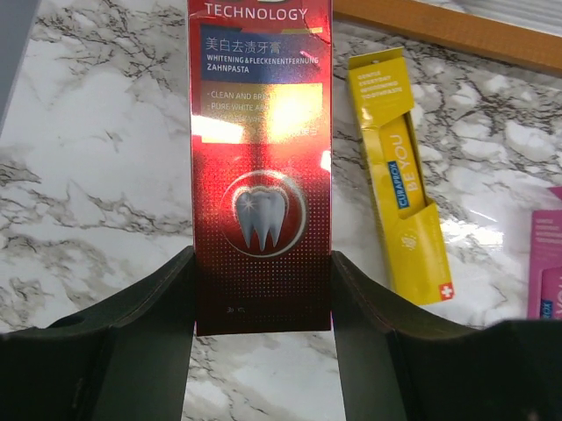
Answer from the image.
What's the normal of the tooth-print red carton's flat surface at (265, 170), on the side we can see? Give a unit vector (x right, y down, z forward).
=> [0.11, 0.07, -0.99]
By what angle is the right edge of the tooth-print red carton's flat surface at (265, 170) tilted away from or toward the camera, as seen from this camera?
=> 3° away
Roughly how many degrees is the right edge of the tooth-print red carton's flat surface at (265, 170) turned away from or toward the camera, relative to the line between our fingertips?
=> 7° away
